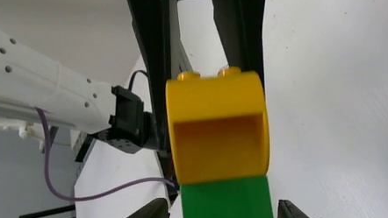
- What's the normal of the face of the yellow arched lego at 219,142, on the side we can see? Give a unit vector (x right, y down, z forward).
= (0.00, 0.15, -0.99)
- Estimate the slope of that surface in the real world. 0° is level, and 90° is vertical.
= 63°
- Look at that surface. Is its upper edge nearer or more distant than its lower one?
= nearer
